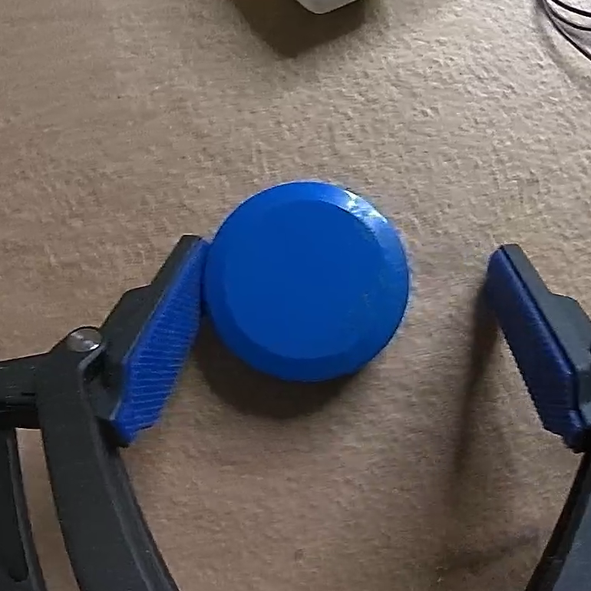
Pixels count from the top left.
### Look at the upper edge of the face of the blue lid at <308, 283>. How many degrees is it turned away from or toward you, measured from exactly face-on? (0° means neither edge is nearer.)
Away by 4 degrees

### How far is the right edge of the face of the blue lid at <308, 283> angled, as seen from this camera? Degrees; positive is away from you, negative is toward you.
-4

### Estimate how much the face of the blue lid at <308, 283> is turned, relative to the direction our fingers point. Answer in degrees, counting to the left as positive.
-1

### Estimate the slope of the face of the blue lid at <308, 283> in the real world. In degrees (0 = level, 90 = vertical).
4 degrees

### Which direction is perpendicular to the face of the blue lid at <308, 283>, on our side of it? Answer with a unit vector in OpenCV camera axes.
[-0.09, -0.04, -1.00]

